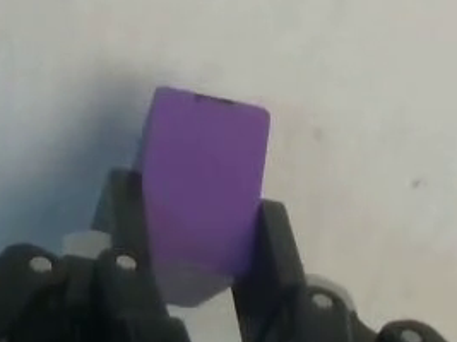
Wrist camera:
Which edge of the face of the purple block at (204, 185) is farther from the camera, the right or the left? Right.
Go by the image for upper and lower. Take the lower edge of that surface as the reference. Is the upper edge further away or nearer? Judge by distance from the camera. Further away.
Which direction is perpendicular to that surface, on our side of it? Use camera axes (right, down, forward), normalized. [0.20, -0.39, -0.90]
